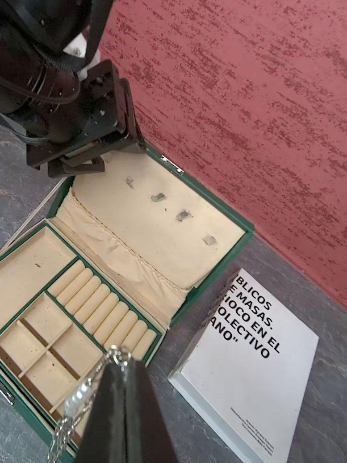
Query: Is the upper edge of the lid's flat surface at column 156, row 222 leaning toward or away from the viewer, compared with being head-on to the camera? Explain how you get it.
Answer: Normal (right, down, forward): [-0.29, 0.29, -0.91]
Result: Toward.
